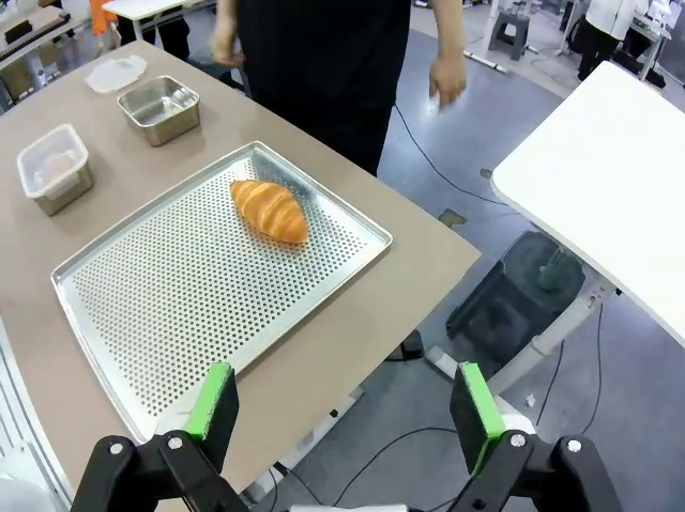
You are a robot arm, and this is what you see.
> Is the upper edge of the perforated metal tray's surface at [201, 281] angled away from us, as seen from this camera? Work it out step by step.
Normal (right, down, forward): [0.05, -0.60, -0.80]
Result: yes
